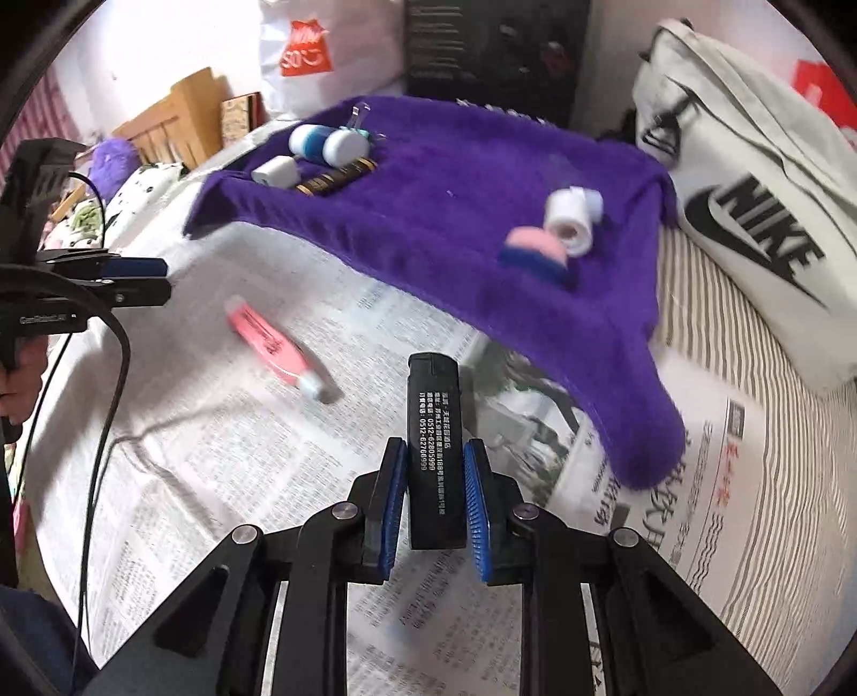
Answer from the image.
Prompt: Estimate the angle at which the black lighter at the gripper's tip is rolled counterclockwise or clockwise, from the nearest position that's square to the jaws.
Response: 4 degrees counterclockwise.

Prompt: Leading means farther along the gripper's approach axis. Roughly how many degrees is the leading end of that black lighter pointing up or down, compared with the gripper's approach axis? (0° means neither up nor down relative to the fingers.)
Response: 47 degrees up.

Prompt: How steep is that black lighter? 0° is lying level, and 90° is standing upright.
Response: 2 degrees.

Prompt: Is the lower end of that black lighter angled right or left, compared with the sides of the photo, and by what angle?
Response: 3 degrees right.

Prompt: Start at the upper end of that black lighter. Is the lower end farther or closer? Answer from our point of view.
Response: Closer.

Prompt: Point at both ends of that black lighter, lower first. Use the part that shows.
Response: [440, 550] and [430, 352]

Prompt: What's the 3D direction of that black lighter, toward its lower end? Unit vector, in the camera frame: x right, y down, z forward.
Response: x=0.03, y=0.86, z=-0.51

